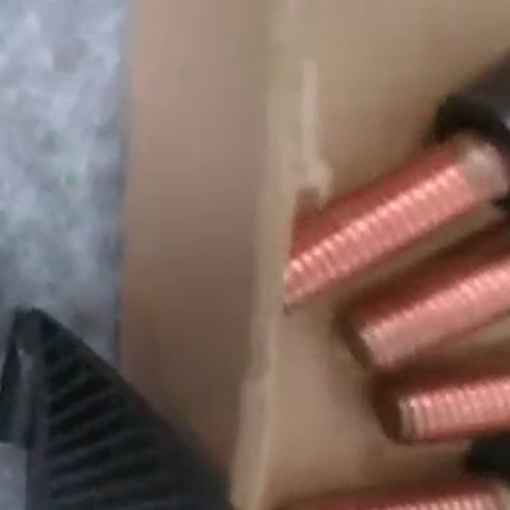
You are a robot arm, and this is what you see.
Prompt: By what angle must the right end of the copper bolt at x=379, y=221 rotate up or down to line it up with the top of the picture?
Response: Turn it down by 30°.

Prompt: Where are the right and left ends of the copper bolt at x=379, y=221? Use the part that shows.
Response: x=499, y=151 and x=270, y=285

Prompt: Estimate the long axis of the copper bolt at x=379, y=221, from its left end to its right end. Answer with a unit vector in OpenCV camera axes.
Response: [0.84, -0.54, 0.06]

